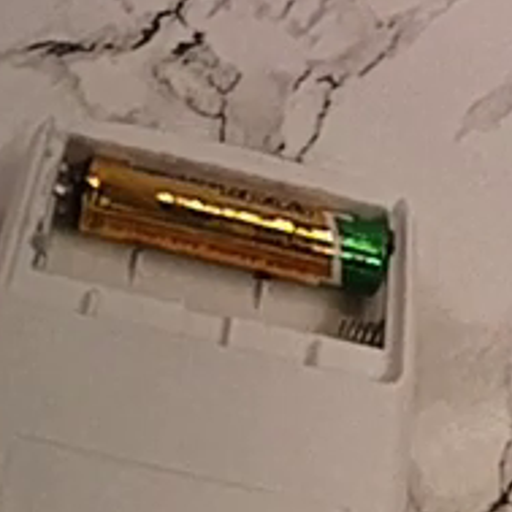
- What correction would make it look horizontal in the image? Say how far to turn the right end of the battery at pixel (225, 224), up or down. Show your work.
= Ends: right (389, 265); left (60, 187)
Result: turn it up by 13 deg
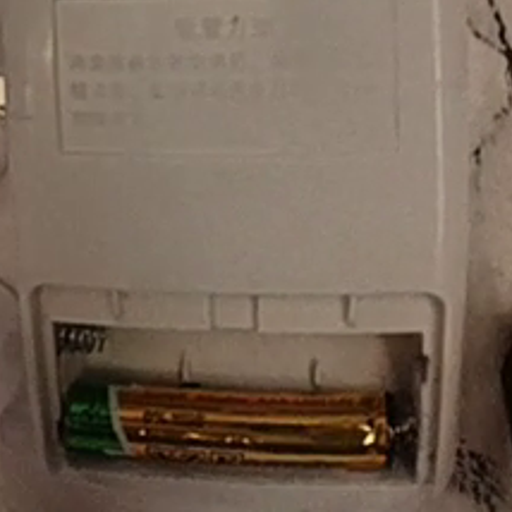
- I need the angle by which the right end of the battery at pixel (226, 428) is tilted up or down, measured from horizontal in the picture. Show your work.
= Ends: right (391, 429); left (62, 415)
Result: down by 2 deg
